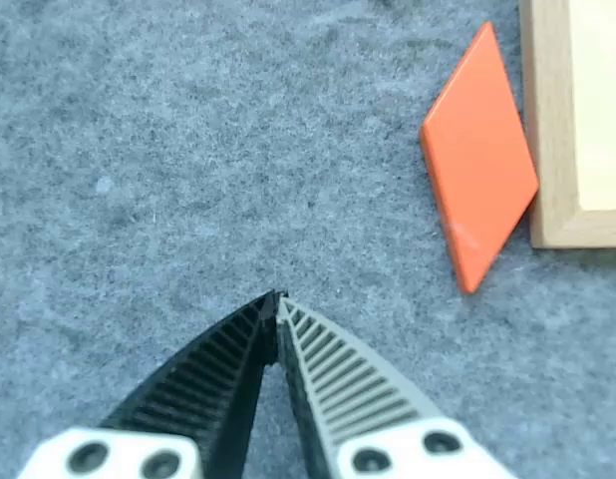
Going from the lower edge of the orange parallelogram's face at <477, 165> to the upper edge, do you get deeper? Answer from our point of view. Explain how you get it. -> Normal (right, down, forward): (-0.06, -0.10, -0.99)
Result: yes
